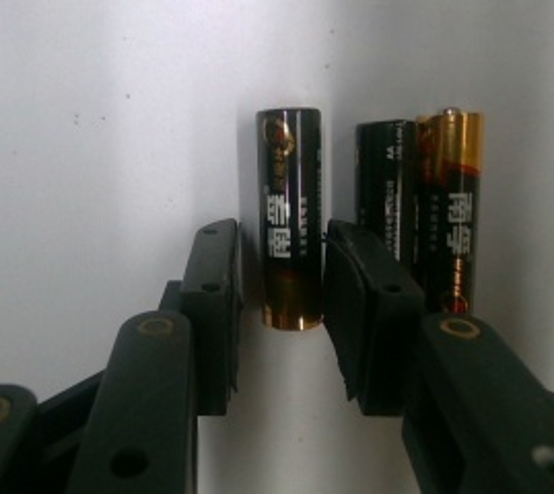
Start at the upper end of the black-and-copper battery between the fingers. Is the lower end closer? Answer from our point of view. No
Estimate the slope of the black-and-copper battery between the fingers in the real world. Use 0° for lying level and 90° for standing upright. 1 deg
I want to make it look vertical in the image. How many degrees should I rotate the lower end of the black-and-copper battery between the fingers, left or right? Turn it 1 deg left
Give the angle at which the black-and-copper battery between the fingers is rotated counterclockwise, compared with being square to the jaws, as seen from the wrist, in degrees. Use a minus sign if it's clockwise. 2
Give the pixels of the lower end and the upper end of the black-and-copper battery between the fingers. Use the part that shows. <293, 330> and <290, 108>
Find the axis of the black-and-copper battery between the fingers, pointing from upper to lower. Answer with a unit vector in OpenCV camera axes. (0.02, 0.98, 0.22)
